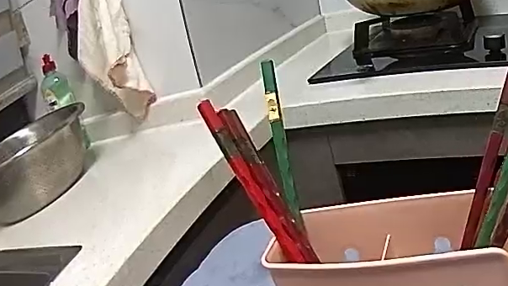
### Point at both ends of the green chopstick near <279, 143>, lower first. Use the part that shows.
<296, 227> and <266, 59>

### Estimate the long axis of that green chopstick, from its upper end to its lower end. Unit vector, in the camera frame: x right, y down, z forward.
[0.21, 0.98, -0.04]

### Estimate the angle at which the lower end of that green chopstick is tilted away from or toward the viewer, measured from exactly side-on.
2° toward

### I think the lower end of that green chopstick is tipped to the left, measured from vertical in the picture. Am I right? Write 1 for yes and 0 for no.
0

